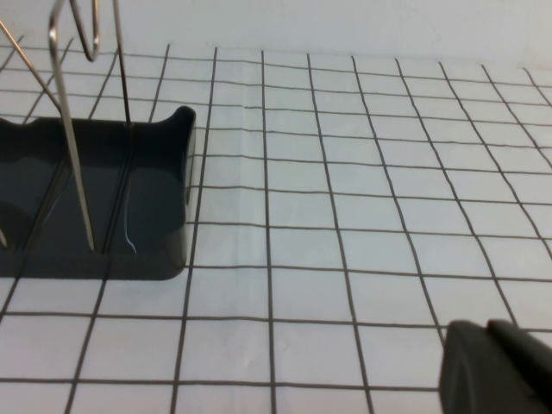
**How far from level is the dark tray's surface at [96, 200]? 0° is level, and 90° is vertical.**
1 degree

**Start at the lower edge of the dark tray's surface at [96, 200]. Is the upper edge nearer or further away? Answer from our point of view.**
Further away

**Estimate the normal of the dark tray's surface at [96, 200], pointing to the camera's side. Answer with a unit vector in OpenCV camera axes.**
x=0.10, y=-0.75, z=-0.65

